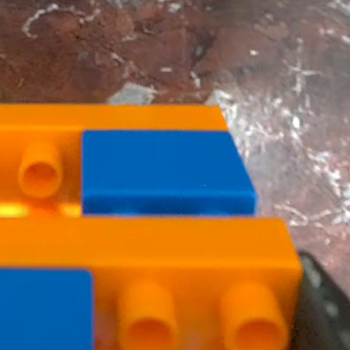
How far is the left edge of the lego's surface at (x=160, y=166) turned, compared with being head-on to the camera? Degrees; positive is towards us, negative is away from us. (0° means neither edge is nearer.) 4
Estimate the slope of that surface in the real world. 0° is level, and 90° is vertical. 83 degrees
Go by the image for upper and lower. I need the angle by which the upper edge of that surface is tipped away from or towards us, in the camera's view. away by 47 degrees
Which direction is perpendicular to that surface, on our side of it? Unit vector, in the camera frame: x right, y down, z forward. [0.07, -0.73, -0.68]
